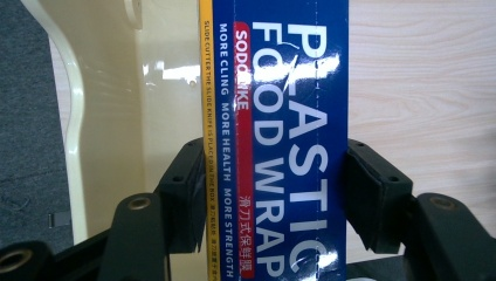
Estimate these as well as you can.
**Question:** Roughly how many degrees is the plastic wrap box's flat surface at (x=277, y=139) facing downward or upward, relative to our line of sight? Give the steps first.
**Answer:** Normal (right, down, forward): x=0.11, y=0.06, z=-0.99
Result: 3 degrees down

